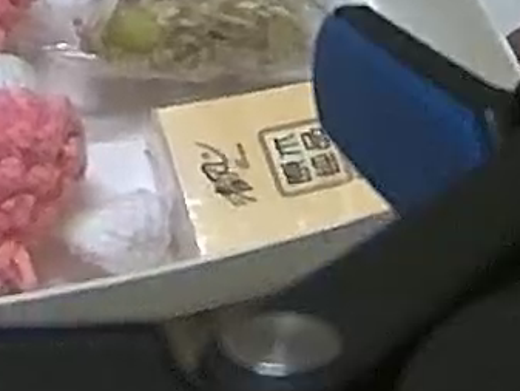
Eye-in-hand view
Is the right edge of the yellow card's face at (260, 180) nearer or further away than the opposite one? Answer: Further away.
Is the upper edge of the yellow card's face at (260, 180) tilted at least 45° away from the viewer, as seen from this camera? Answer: No.
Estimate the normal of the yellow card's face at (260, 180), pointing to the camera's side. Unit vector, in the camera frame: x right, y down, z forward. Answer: [0.18, -0.46, -0.87]
